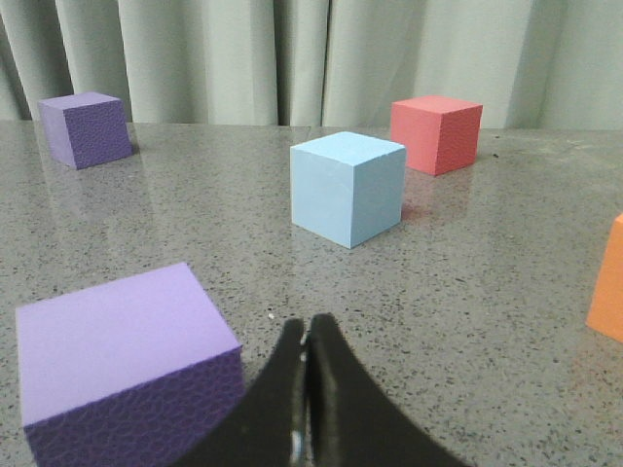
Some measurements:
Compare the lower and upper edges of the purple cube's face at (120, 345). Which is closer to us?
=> the lower edge
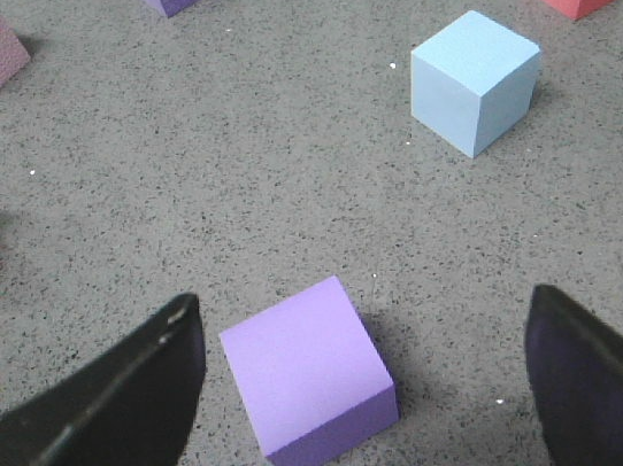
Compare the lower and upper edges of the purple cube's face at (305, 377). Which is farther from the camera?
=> the upper edge
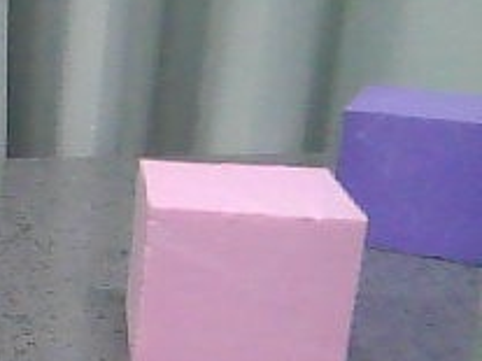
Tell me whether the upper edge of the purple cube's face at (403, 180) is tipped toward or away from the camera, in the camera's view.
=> toward the camera
